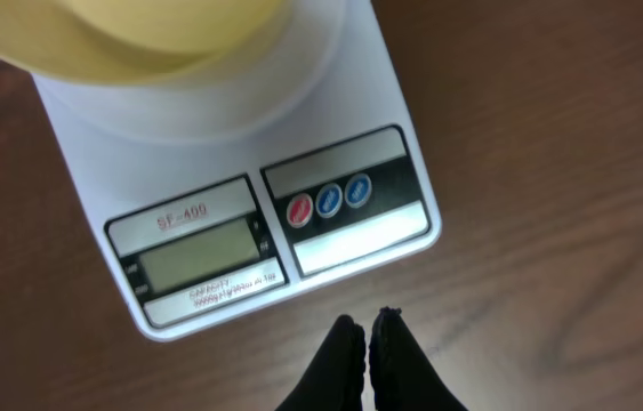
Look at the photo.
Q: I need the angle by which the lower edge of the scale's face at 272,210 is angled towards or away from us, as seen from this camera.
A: away by 8°
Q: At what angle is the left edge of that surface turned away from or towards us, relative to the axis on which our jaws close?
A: towards by 7°
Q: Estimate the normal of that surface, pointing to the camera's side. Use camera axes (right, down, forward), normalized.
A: [-0.01, 0.12, -0.99]
